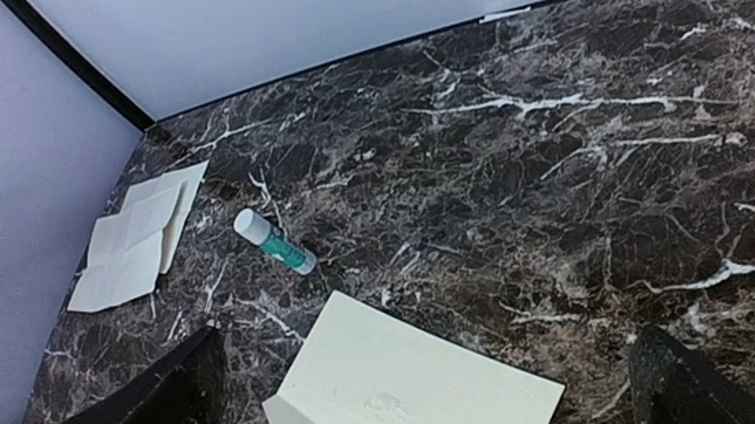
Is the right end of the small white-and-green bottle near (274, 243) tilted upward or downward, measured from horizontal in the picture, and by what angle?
35 degrees downward

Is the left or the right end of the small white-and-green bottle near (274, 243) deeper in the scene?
the right end

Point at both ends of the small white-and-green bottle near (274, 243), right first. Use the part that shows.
(312, 269) and (237, 216)

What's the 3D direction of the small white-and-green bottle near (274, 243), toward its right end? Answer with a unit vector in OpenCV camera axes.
x=0.54, y=0.50, z=0.68

